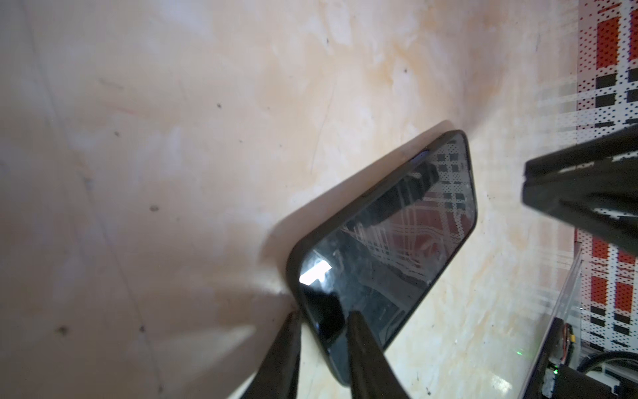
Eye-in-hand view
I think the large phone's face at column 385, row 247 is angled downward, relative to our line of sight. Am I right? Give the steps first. Normal (right, down, forward): x=0.54, y=0.07, z=-0.84
Result: Yes
